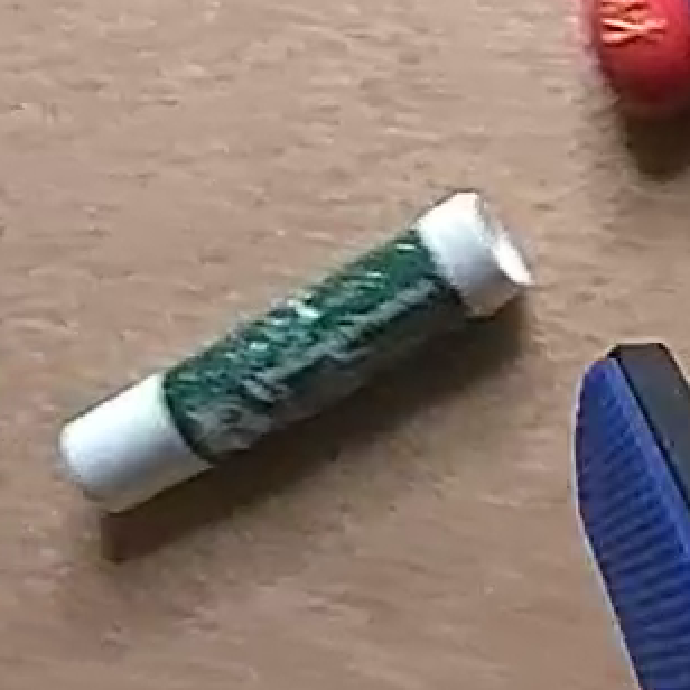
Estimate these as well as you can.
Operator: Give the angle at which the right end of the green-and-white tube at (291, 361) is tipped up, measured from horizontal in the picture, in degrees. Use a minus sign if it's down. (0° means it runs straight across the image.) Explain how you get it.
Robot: Ends: right (505, 229); left (75, 487)
Result: 31
